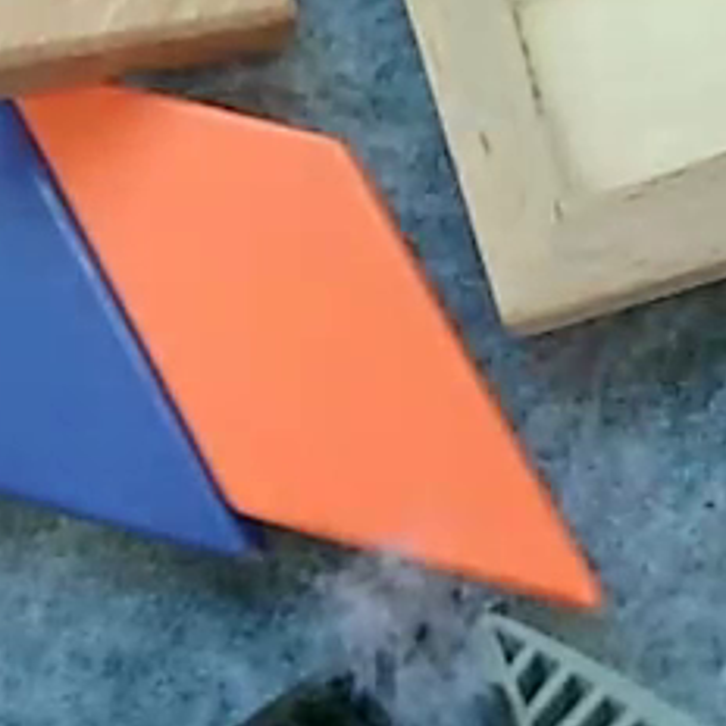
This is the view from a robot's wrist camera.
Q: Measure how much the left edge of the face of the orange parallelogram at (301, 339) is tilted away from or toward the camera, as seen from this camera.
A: away by 15 degrees
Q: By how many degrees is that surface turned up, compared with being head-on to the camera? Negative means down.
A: 7
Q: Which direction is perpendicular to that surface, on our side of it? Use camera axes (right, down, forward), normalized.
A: [-0.21, -0.10, -0.97]
